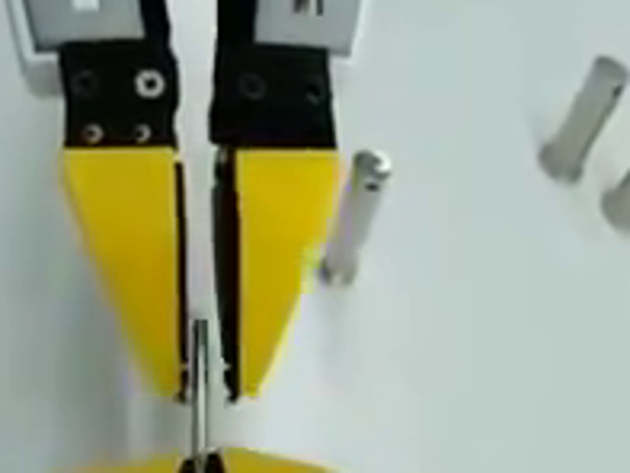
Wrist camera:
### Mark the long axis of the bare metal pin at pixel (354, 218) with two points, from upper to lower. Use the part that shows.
(377, 152) and (331, 285)

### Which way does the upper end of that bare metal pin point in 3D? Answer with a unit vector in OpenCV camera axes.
[0.16, -0.58, -0.80]

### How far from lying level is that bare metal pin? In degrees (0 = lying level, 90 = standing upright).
89 degrees

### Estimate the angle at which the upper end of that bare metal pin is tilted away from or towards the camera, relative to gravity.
towards by 1 degree

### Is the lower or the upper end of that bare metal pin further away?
lower

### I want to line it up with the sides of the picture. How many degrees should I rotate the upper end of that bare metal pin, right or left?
turn it left by 19 degrees

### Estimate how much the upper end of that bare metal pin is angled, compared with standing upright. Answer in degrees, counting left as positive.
0

